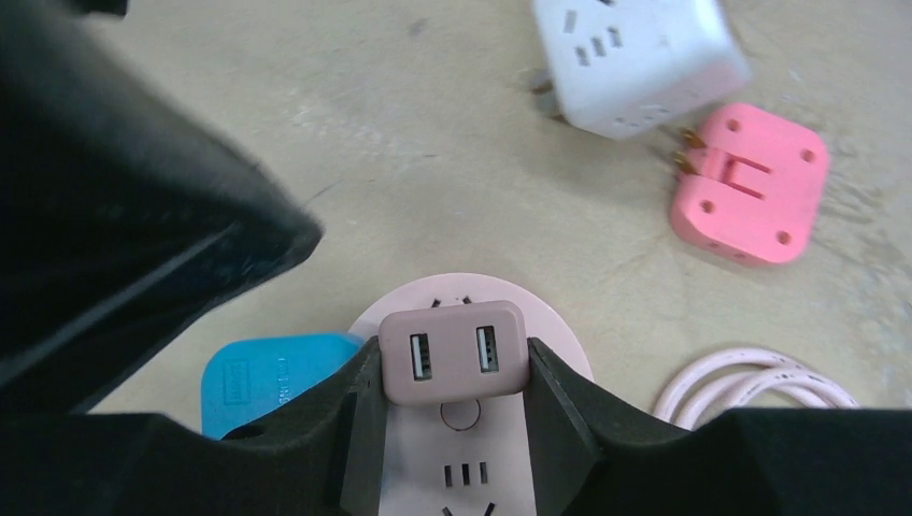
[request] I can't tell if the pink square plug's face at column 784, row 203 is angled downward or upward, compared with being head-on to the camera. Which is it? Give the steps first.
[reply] Normal (right, down, forward): (0.03, -0.14, -0.99)
Result: up
